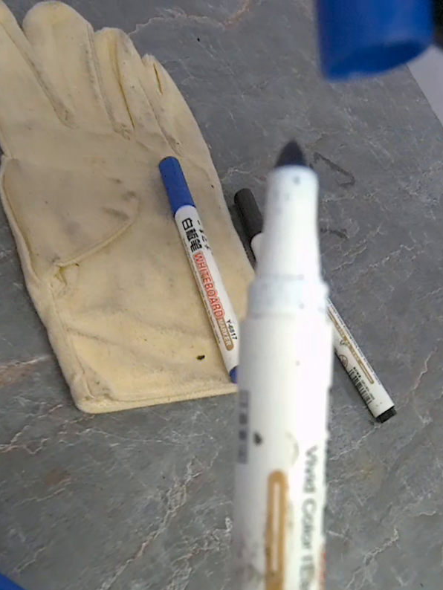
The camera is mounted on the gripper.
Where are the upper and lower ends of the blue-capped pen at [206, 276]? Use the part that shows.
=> [167, 157] and [241, 381]
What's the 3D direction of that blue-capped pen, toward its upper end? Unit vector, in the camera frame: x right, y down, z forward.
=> [-0.30, -0.81, 0.50]
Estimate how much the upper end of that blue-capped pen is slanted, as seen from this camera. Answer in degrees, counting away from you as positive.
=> 34
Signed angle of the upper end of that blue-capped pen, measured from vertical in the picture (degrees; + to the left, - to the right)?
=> 19
